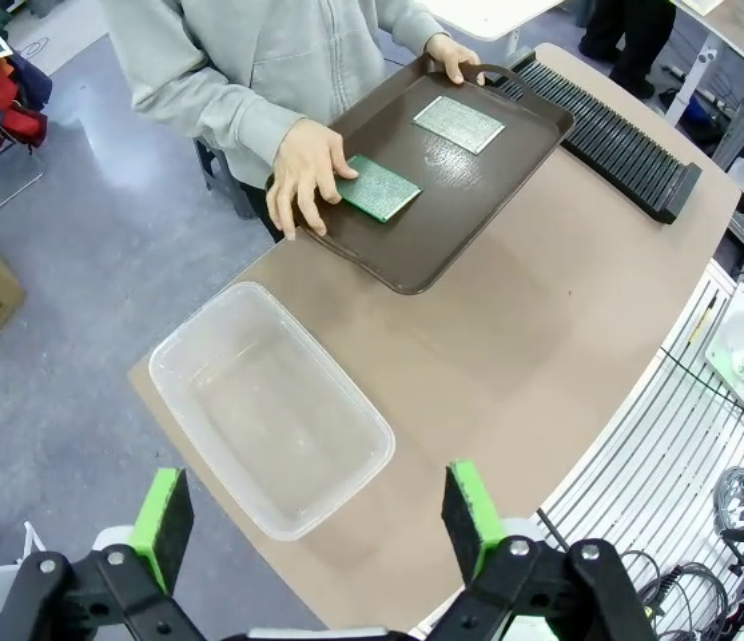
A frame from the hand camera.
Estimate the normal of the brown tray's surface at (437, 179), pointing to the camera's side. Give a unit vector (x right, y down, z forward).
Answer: (-0.11, -0.41, -0.90)
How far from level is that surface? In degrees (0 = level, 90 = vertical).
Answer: 7°
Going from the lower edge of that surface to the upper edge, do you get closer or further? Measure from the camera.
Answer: further
